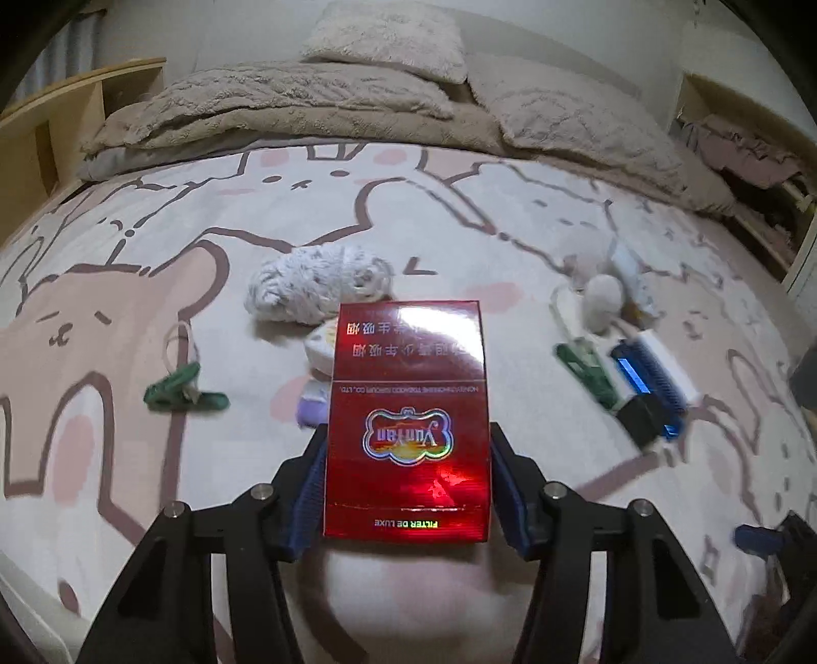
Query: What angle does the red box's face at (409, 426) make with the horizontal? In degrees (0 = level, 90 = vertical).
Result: 14 deg
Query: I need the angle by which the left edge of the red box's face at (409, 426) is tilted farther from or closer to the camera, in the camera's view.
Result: 2 deg farther
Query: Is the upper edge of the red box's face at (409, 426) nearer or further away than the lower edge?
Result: further away
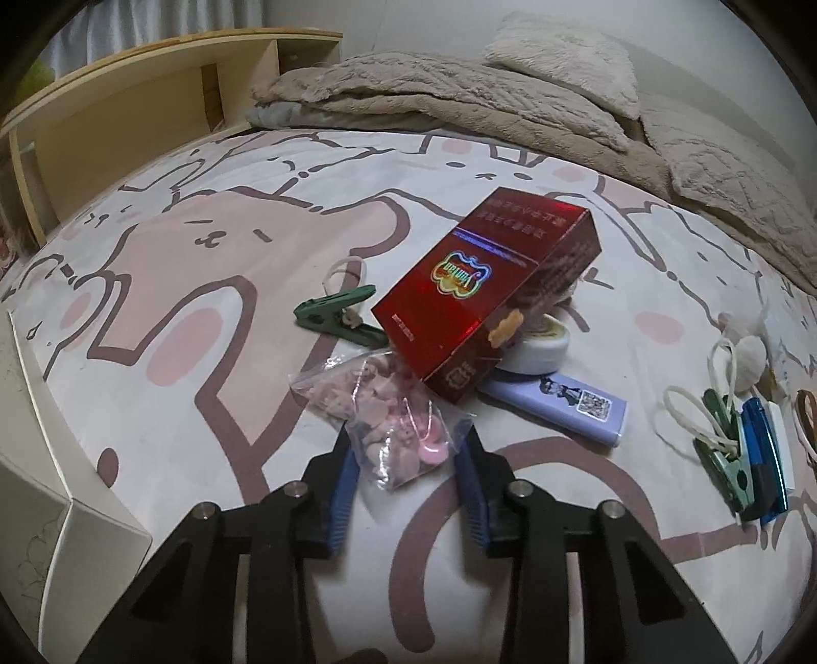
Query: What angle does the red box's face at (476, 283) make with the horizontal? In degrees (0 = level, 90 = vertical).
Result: 34 deg
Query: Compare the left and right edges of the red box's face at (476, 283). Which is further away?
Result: left
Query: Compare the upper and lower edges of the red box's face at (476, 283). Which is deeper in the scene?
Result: upper
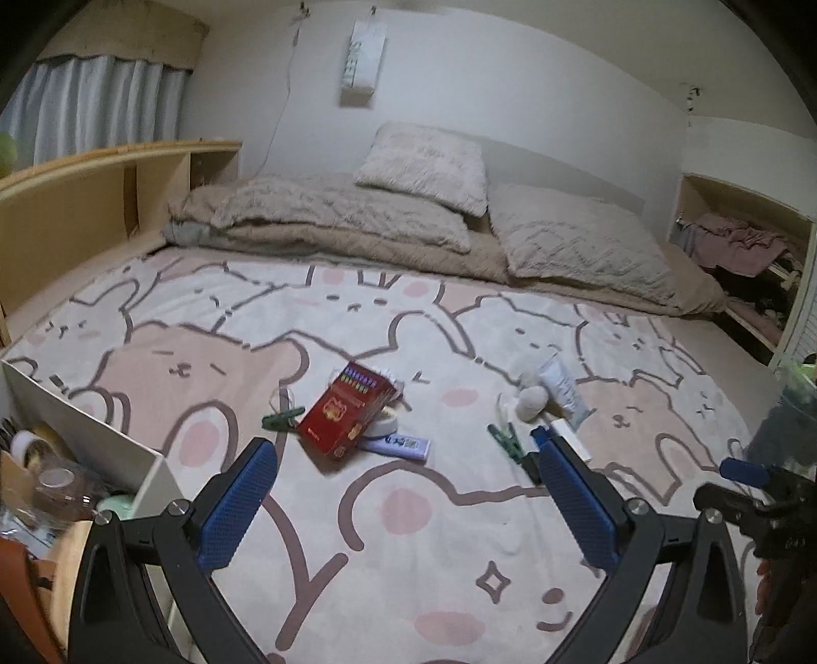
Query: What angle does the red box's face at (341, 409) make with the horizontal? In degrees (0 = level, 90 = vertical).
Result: 33 deg
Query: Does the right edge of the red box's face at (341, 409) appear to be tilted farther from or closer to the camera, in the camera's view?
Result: closer
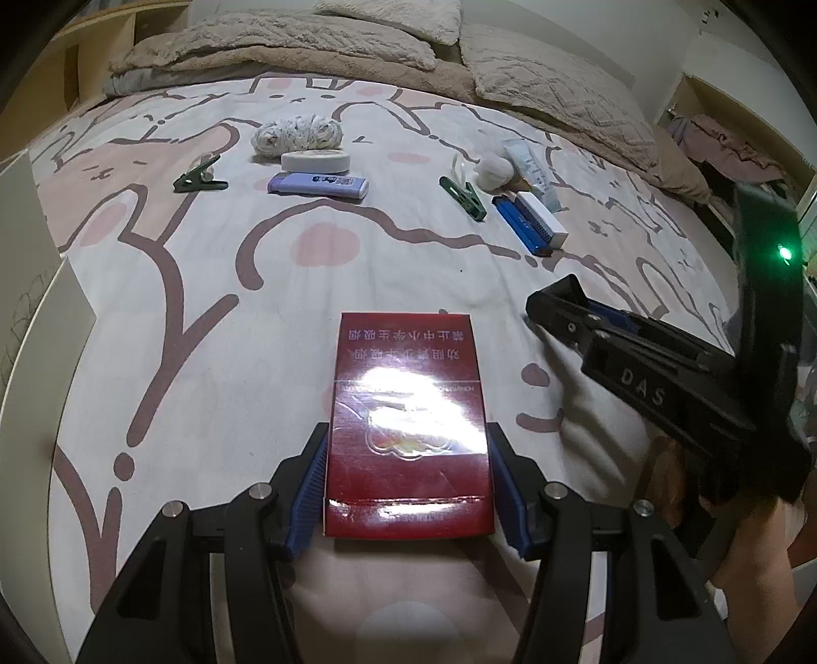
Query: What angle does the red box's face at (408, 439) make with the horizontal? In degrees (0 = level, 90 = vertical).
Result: 11 deg
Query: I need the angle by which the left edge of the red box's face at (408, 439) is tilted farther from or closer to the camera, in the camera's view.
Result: 3 deg closer
